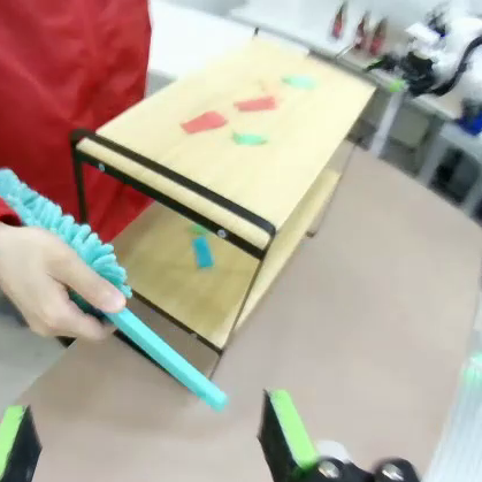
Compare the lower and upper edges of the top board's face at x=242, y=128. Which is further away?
upper
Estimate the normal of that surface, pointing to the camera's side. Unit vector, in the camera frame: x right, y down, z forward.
x=0.20, y=-0.64, z=-0.74
